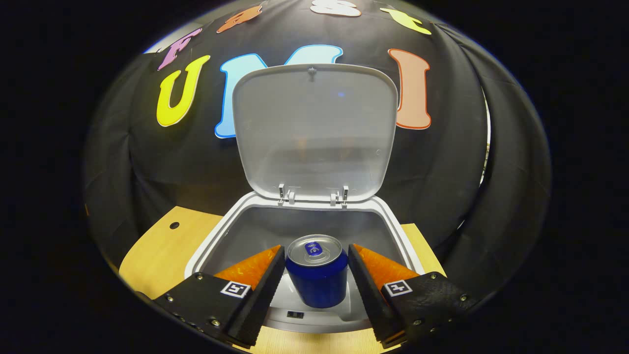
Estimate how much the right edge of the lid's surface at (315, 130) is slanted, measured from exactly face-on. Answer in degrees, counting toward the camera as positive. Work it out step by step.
Normal (right, down, forward): x=-0.07, y=0.50, z=-0.86
Result: 4
